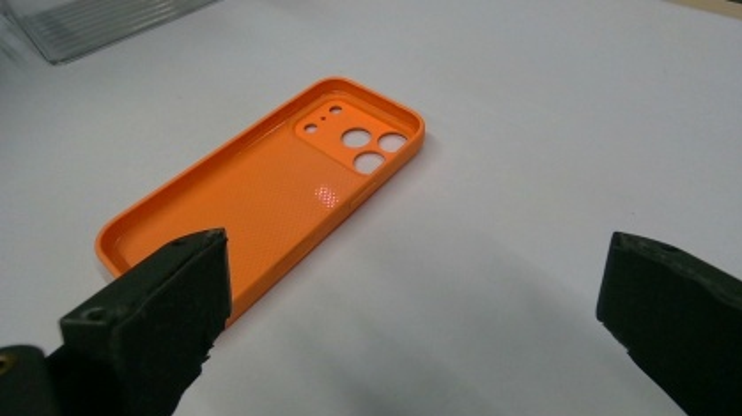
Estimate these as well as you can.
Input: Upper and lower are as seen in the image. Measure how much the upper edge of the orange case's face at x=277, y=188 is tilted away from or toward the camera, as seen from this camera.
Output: 42 degrees away.
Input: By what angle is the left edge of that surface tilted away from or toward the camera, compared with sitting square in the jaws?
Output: 2 degrees away.
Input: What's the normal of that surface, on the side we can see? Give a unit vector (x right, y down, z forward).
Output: [-0.04, -0.61, -0.79]
